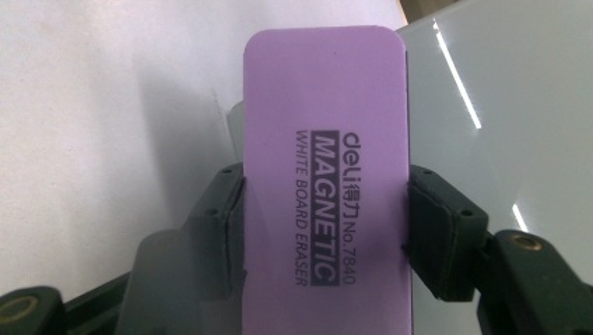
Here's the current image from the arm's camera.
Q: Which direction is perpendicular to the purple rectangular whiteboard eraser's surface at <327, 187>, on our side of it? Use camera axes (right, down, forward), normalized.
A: (-0.05, -0.04, -1.00)
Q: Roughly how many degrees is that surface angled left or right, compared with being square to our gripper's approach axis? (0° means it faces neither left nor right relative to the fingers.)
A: left by 4 degrees
